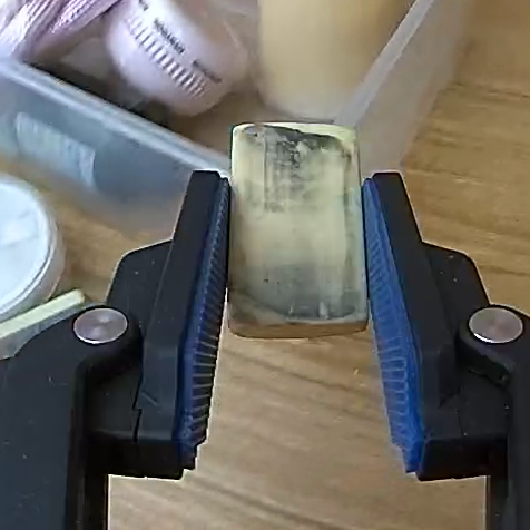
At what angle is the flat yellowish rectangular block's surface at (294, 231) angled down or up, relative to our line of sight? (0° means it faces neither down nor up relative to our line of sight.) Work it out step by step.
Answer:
Normal (right, down, forward): (-0.03, -0.20, -0.98)
Result: up by 14°
